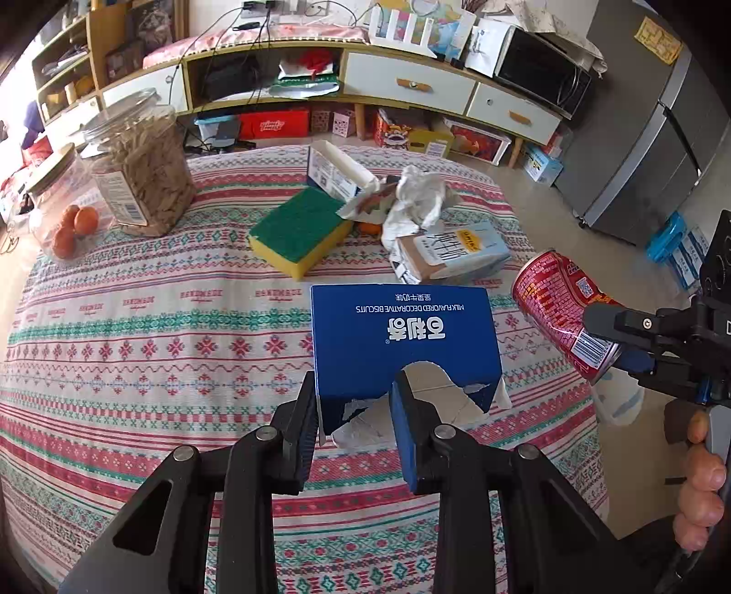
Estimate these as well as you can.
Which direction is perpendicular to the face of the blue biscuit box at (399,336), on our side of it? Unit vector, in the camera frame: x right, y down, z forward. x=0.19, y=-0.38, z=-0.90
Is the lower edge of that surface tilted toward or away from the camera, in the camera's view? Toward
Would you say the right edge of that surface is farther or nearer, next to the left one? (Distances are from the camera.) Farther
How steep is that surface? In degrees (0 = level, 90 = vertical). 8°
